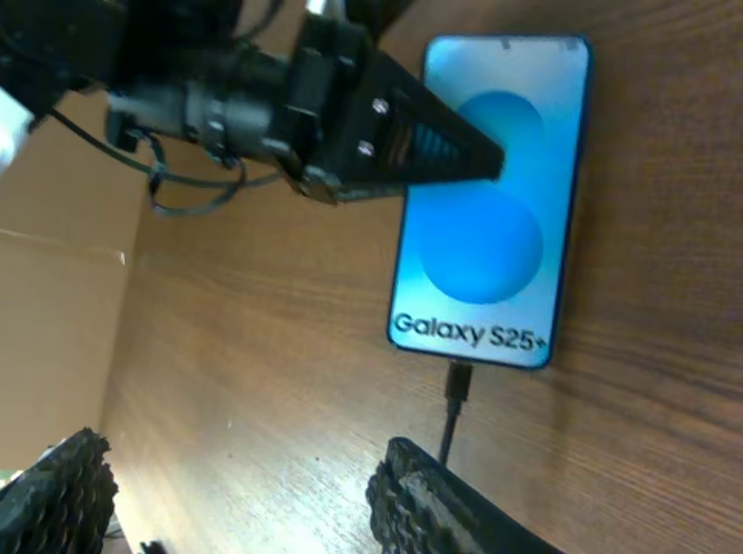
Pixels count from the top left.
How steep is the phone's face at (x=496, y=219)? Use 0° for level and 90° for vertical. 39 deg
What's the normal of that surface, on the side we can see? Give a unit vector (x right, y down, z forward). (-0.14, -0.06, -0.99)
